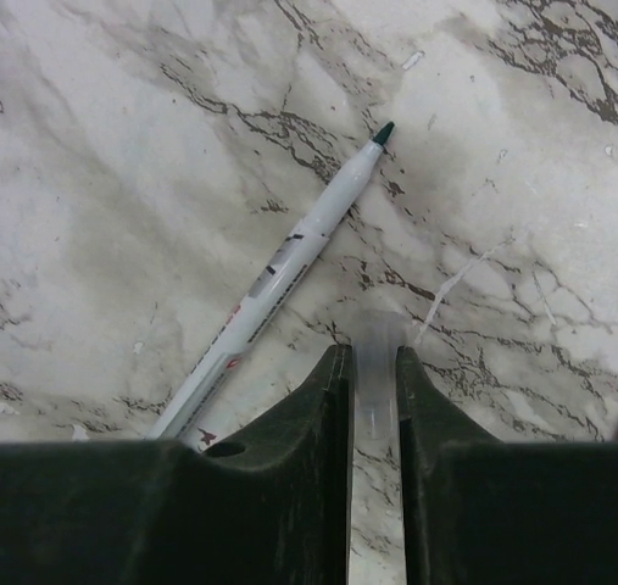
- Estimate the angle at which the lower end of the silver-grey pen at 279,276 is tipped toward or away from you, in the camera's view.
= 22° away.
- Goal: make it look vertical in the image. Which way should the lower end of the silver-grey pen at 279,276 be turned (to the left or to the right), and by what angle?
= Turn it 36° right.
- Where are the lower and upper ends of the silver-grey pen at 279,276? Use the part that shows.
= 158,443 and 393,123
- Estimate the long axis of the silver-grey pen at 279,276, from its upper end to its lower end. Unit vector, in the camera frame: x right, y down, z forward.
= x=-0.57, y=0.76, z=0.32
